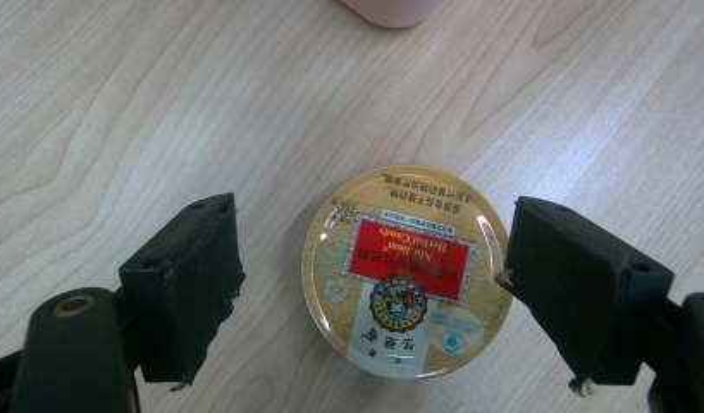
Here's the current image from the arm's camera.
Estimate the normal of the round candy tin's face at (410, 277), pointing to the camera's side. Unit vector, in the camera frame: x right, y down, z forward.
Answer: (0.00, -0.12, -0.99)
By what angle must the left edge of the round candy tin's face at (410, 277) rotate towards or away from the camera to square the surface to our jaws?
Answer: turn it towards the camera by 2 degrees
